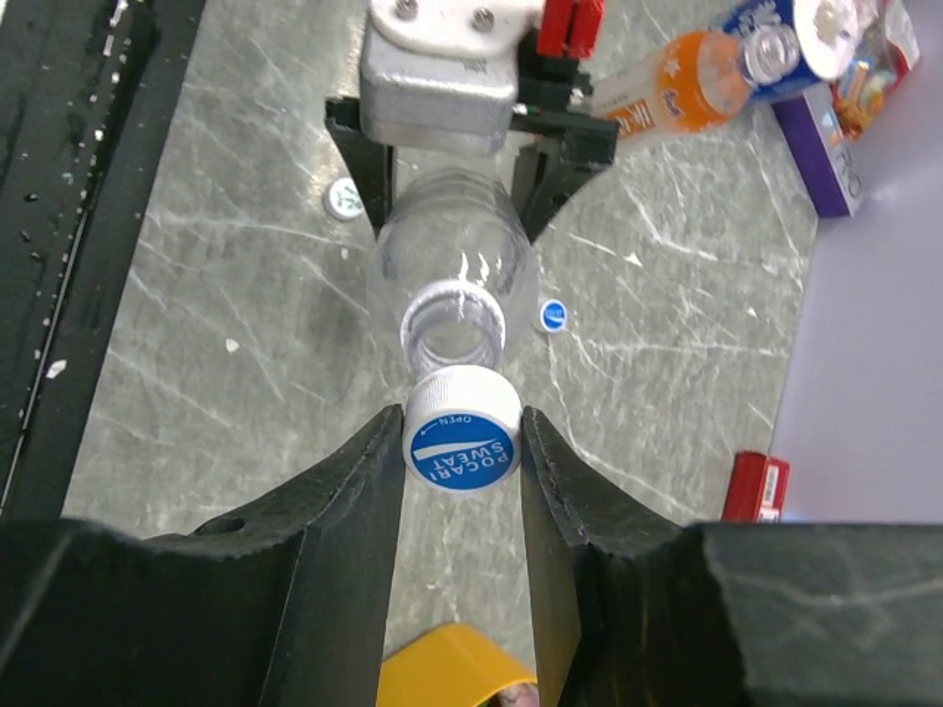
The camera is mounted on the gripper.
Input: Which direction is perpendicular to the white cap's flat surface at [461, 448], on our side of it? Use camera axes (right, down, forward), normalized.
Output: (-0.02, 0.51, -0.86)
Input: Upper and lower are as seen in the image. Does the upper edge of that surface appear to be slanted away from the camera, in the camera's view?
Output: No.
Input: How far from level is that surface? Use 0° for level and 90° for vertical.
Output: 38°.
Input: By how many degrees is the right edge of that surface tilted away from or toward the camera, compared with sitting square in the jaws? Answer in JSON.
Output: {"direction": "none", "degrees": 0}
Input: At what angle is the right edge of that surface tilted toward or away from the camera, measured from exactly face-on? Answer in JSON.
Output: {"direction": "toward", "degrees": 3}
